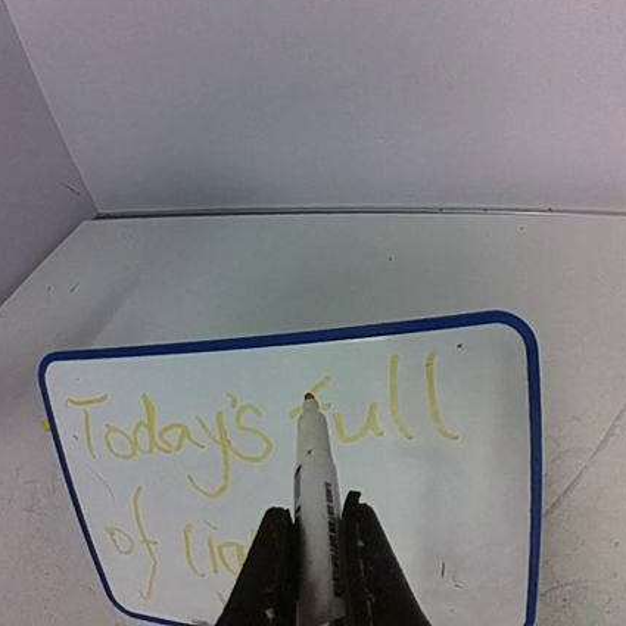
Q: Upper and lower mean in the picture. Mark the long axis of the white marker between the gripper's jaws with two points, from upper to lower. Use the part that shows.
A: x=314, y=393 and x=324, y=625
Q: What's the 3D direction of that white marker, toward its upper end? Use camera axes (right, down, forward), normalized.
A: (-0.02, -0.29, 0.96)
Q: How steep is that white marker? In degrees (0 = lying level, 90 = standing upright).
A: 24°
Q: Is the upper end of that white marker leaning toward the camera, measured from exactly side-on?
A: No
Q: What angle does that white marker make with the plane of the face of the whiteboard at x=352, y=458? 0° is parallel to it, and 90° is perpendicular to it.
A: 73°
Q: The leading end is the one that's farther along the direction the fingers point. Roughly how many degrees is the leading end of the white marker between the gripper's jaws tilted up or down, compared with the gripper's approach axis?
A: Down by 14°
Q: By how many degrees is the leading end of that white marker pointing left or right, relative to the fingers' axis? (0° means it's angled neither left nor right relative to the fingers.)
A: Left by 1°
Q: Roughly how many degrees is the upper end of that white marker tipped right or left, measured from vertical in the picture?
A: Left by 2°
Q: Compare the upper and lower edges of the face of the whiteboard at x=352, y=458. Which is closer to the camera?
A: The upper edge
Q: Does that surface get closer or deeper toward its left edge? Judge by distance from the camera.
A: Deeper
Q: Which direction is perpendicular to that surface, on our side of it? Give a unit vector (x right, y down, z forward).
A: (-0.24, 0.15, -0.96)
